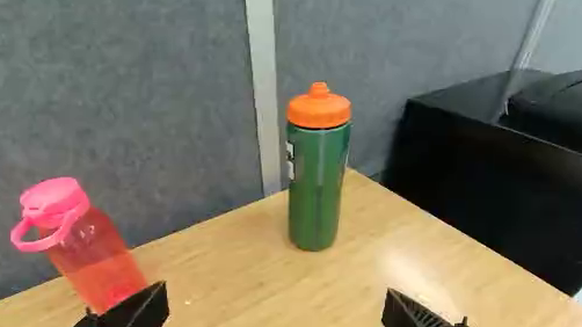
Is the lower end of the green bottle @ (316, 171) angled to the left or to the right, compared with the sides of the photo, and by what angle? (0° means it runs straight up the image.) left by 5 degrees
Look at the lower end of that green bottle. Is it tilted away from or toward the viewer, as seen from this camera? away
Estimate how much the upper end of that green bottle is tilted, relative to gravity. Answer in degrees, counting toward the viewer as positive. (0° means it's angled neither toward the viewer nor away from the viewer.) -2
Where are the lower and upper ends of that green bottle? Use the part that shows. (309, 250) and (324, 82)
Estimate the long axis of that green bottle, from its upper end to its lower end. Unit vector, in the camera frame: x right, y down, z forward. x=-0.01, y=0.89, z=0.45
